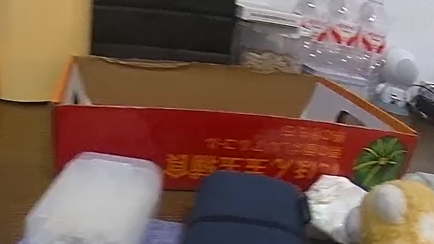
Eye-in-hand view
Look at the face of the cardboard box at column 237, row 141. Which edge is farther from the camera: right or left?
Right
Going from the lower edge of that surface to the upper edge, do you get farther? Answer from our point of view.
No
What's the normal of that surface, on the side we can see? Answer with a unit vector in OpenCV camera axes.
[0.25, 0.35, -0.90]
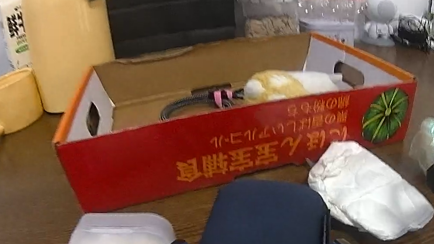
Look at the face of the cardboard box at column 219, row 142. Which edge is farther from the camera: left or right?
Right
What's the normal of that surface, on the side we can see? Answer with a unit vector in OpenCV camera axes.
[0.24, 0.47, -0.85]
